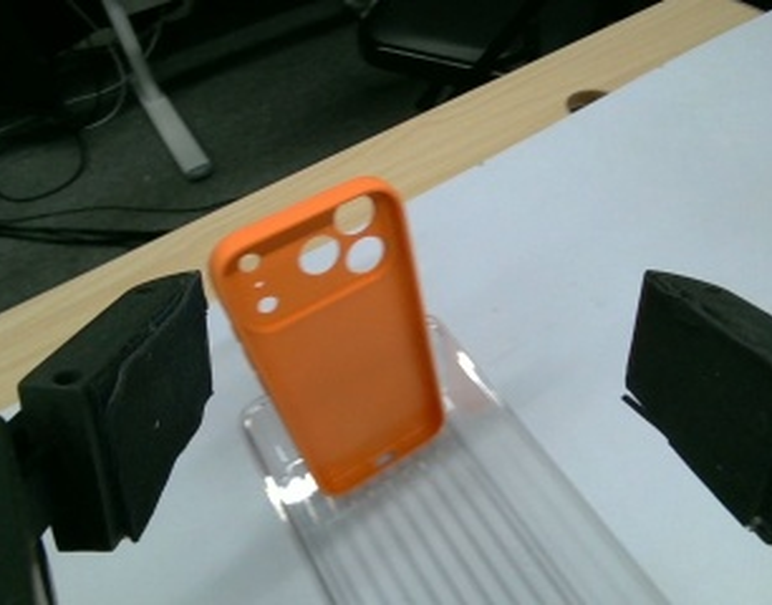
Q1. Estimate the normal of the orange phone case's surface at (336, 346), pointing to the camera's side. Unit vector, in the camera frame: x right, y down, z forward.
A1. x=0.45, y=0.45, z=-0.77

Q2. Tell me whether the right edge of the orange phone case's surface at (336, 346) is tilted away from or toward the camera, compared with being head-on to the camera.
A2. away

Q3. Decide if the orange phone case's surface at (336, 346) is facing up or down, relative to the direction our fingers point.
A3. down

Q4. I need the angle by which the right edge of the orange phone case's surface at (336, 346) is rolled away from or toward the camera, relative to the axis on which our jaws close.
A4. 27° away

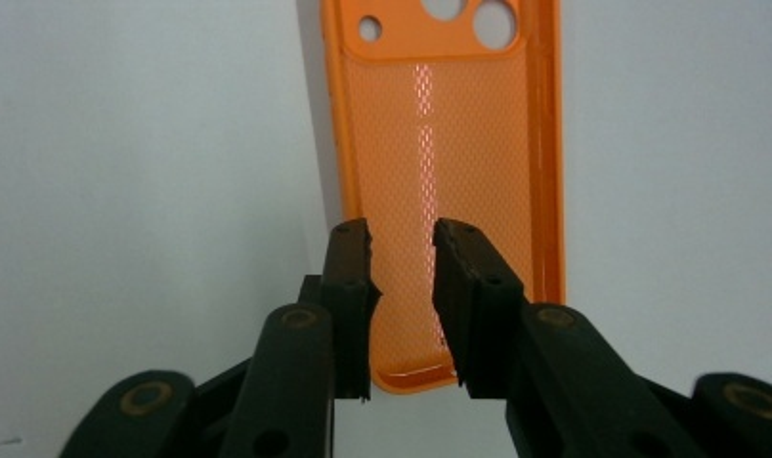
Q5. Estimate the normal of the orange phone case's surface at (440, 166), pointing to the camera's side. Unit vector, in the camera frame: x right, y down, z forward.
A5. x=0.26, y=0.12, z=-0.96

